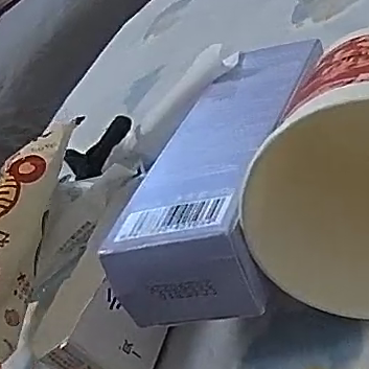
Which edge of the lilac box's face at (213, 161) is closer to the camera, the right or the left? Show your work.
Normal (right, down, forward): x=-0.36, y=-0.83, z=-0.43
Result: right
